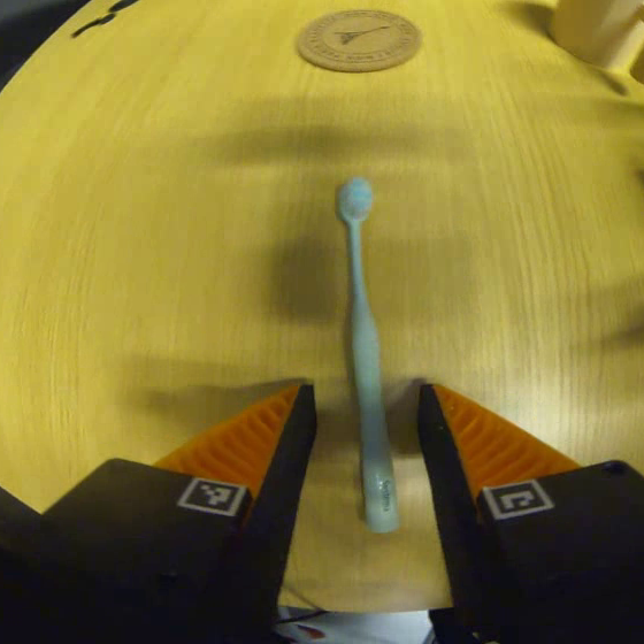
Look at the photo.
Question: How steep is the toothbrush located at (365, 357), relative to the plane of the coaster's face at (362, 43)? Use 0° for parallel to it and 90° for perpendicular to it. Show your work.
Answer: Ends: lower (385, 533); upper (348, 178)
Axis, upper to lower (right, down, forward): x=0.05, y=0.99, z=-0.16
Other normal: x=-0.14, y=-0.13, z=-0.98
Result: 1 degree

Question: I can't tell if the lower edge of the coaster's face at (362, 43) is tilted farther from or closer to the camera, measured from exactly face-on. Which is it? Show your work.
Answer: Normal (right, down, forward): x=-0.14, y=-0.13, z=-0.98
Result: closer

